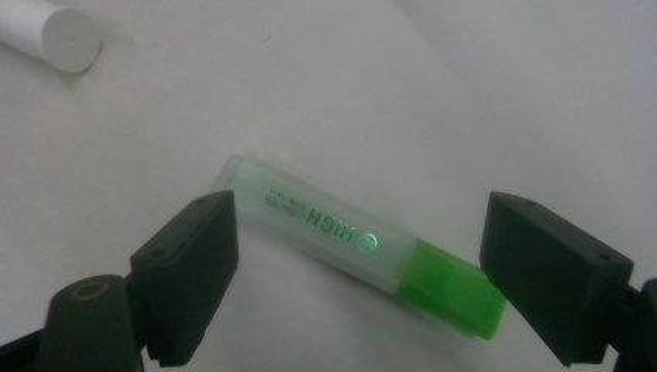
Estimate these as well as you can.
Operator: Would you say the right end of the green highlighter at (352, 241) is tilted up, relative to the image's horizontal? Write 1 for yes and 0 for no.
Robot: 0
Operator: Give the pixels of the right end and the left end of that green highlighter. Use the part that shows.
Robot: (501, 315) and (220, 174)
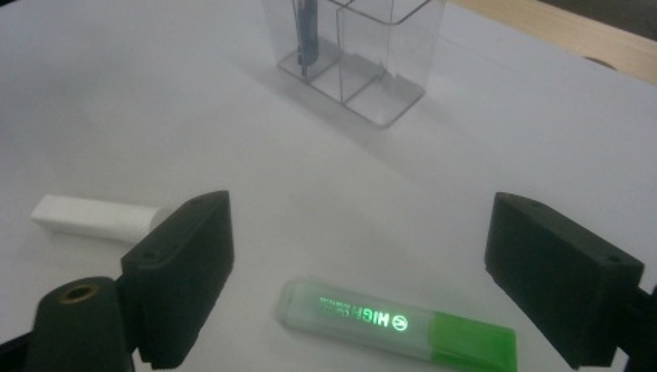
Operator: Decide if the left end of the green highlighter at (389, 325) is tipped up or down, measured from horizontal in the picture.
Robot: Up
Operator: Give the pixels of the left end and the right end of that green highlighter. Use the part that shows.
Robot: (280, 299) and (517, 355)
